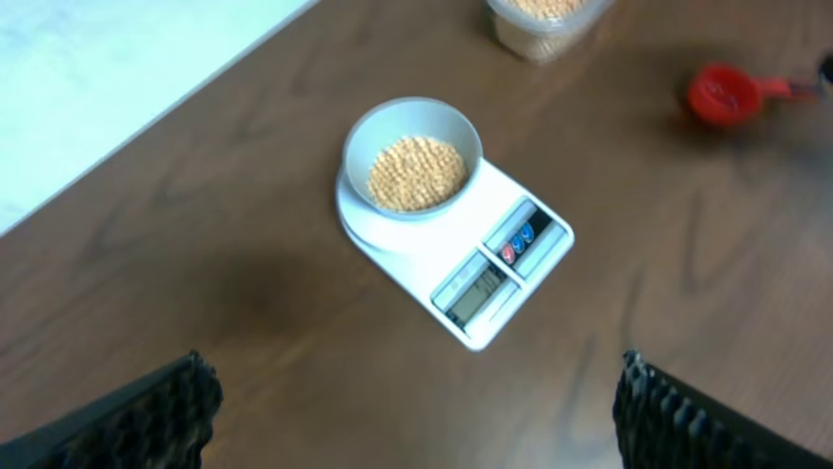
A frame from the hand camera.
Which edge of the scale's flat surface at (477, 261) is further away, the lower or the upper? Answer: The upper edge.
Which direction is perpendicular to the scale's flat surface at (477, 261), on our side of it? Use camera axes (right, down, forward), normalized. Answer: x=0.02, y=-0.32, z=-0.95
